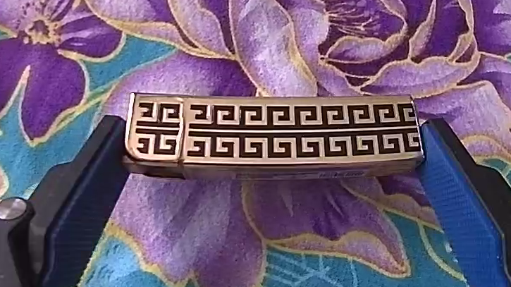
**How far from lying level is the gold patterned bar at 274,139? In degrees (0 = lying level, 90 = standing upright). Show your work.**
Ends: right 422,132; left 126,135
Axis, left to right (right, down, forward): x=1.00, y=0.00, z=0.04
Up: x=0.06, y=-0.28, z=-0.96
Result: 1°

